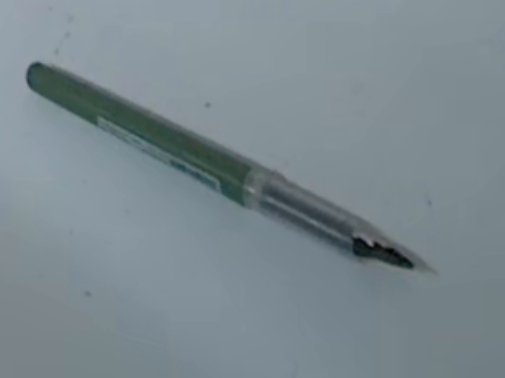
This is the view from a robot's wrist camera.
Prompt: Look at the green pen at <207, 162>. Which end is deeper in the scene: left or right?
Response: the left end

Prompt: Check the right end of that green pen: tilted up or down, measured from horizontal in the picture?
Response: down

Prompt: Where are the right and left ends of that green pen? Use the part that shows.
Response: <422, 270> and <27, 71>

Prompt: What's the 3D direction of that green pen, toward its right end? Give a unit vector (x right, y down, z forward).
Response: [0.89, 0.31, -0.33]

